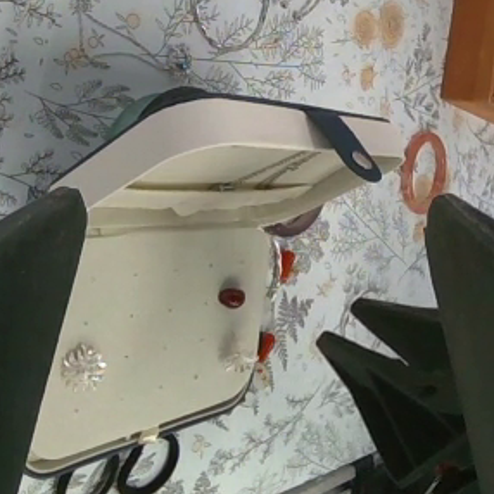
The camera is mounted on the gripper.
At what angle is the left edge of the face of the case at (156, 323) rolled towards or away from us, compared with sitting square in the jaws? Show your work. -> Normal (right, down, forward): x=0.74, y=0.21, z=-0.64
Line between the fingertips: x=1.00, y=0.00, z=-0.02
Result: towards us by 49 degrees
